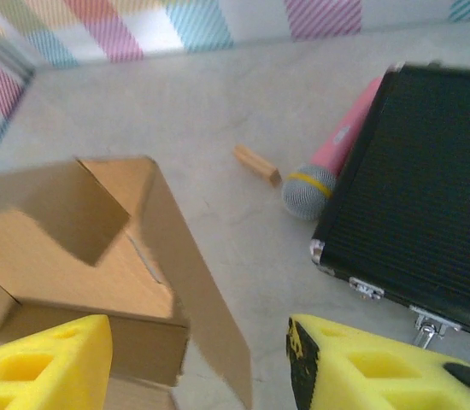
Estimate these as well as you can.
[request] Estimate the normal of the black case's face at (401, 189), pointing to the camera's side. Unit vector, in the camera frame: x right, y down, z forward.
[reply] [-0.32, -0.38, -0.87]
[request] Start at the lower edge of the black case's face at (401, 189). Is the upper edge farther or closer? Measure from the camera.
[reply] Farther
